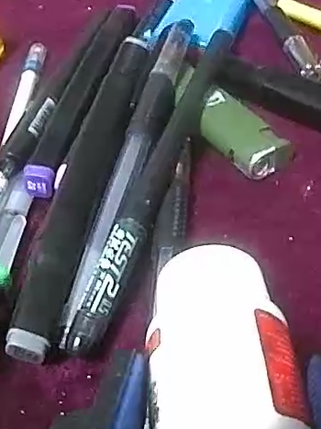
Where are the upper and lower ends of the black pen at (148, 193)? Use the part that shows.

(226, 30) and (76, 357)

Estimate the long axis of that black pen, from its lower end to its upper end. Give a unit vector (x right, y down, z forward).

(0.34, -0.79, 0.50)

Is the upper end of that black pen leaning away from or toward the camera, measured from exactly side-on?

Away from the camera.

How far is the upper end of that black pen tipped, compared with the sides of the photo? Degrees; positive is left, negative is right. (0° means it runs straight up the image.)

-25

